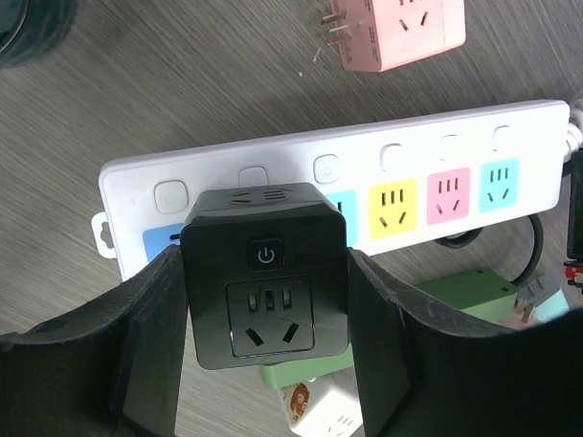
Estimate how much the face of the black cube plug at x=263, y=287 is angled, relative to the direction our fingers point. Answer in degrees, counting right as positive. 7
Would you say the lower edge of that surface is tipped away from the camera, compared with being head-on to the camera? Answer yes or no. Yes.
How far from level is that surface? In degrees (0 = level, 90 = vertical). 13 deg.
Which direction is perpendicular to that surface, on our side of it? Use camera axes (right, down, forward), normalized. [0.15, 0.20, -0.97]
